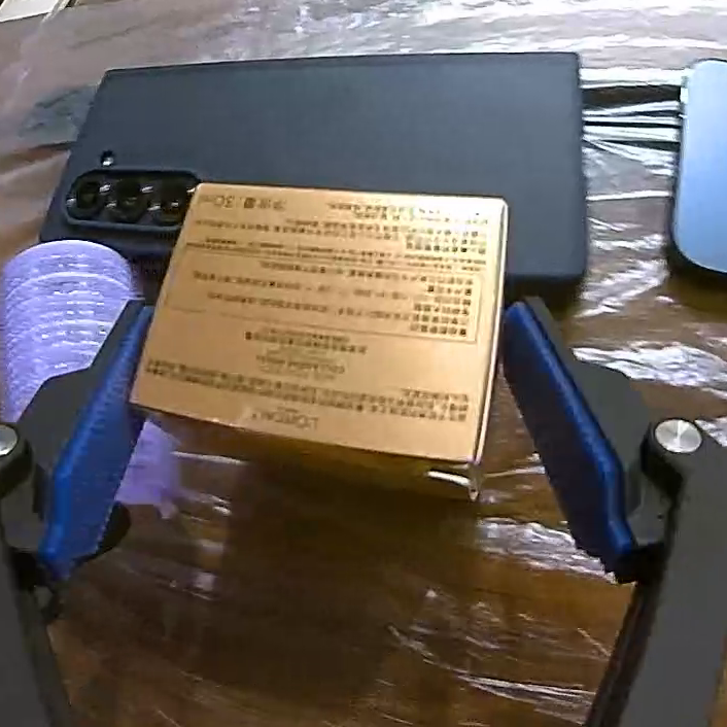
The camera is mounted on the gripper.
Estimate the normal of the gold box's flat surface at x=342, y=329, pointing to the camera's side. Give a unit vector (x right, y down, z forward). [-0.19, -0.27, -0.94]
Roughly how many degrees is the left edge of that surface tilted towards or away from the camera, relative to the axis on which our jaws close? 13 degrees away
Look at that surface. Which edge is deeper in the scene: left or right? left
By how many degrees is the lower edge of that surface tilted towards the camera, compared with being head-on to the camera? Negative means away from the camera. 19
